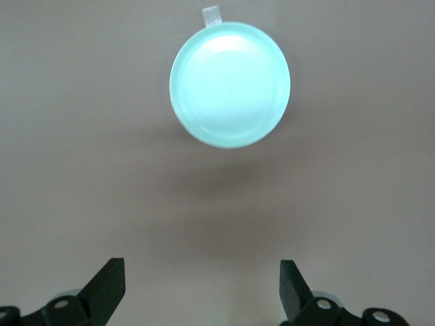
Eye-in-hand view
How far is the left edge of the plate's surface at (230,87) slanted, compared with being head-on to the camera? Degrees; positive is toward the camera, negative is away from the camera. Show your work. Normal (right, down, forward): [0.00, 0.34, -0.94]
Result: 3
